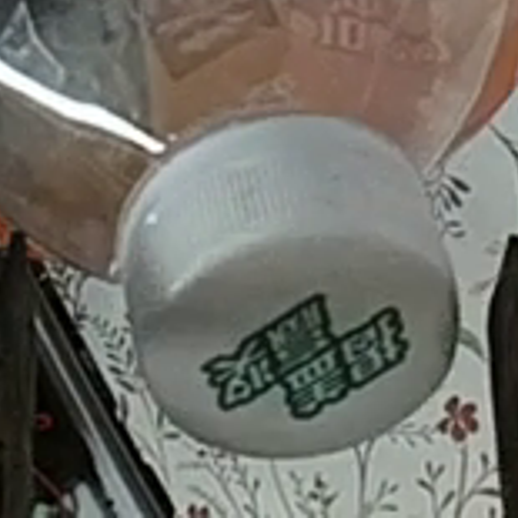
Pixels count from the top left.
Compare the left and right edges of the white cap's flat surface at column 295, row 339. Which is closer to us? left
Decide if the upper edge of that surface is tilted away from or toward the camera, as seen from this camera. toward
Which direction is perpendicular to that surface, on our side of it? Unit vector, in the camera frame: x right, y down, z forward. [0.12, 0.57, -0.81]
